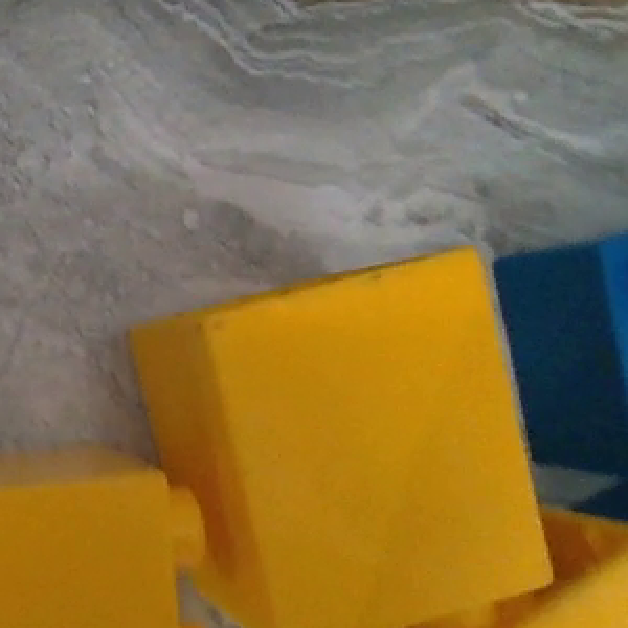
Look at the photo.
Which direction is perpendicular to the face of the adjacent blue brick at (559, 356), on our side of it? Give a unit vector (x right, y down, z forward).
(-0.86, 0.20, -0.46)
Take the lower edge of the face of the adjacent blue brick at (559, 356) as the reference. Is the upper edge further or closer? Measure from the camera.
closer
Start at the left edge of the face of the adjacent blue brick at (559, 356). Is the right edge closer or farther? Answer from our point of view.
closer
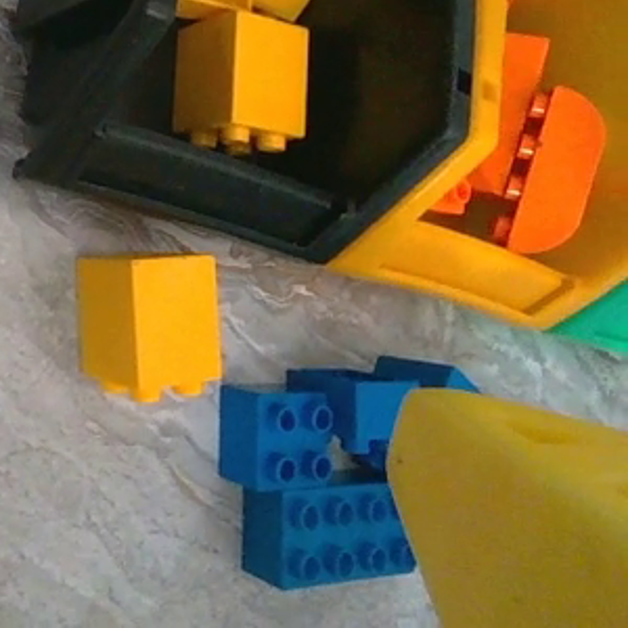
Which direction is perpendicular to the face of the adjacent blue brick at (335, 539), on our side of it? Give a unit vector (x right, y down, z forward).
(0.71, 0.04, -0.70)
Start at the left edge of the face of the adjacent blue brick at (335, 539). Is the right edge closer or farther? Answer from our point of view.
farther
